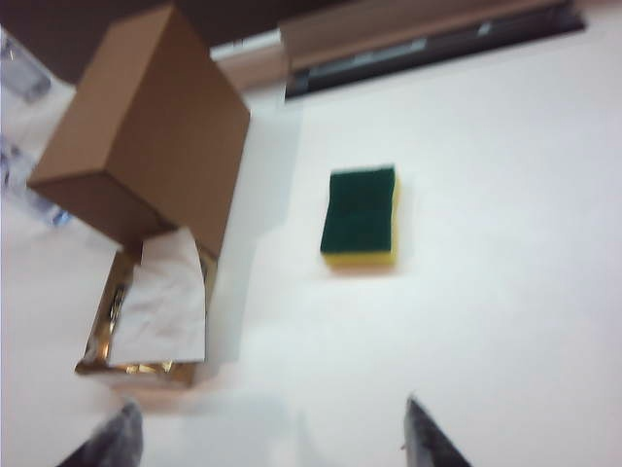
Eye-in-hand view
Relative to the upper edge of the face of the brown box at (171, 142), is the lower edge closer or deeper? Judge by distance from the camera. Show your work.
Normal (right, down, forward): x=0.92, y=-0.12, z=-0.38
Result: closer
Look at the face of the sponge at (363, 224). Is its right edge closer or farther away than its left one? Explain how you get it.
Normal (right, down, forward): x=-0.33, y=-0.53, z=-0.78
Result: closer
